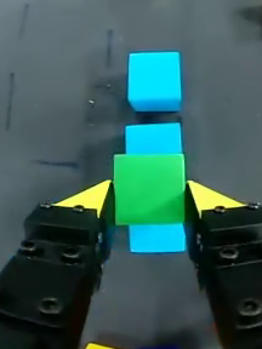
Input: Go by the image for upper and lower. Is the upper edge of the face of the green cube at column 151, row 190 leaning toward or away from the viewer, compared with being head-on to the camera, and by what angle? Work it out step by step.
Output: Normal (right, down, forward): x=-0.14, y=-0.08, z=-0.99
Result: Away by 1 deg
